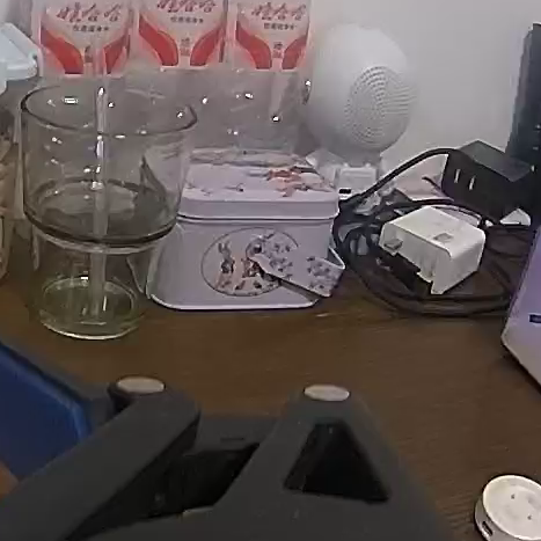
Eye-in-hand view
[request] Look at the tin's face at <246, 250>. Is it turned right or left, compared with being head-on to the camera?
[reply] right
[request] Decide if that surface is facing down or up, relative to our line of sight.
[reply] down
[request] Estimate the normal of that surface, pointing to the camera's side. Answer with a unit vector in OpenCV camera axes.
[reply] [0.35, 0.34, -0.87]
